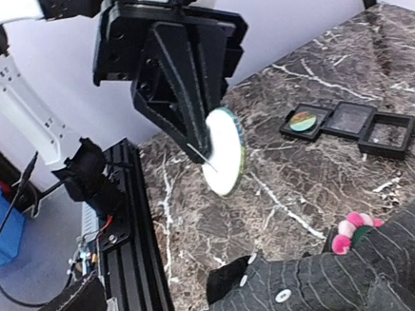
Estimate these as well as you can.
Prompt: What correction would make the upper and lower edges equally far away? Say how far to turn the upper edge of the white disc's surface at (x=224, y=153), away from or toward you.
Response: Turn it away from me by 5°.

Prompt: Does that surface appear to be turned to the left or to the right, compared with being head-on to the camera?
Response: To the left.

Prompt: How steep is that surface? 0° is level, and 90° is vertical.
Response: 49°.

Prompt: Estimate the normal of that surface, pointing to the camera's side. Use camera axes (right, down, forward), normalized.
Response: [-0.87, 0.05, -0.49]

